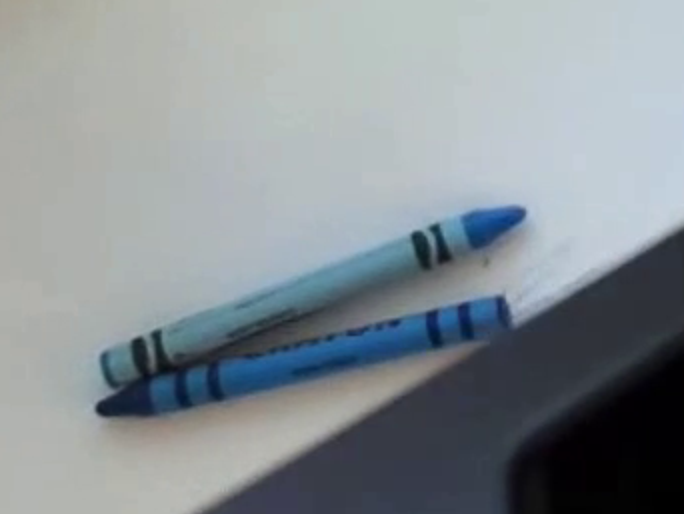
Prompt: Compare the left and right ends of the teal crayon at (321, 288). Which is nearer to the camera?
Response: The right end

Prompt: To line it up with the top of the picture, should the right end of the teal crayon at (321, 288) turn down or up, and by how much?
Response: Turn it down by 21 degrees

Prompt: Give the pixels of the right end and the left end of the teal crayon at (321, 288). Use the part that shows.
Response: (525, 211) and (99, 373)

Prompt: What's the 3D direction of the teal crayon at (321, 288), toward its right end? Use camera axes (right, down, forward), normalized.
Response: (0.91, -0.34, -0.23)

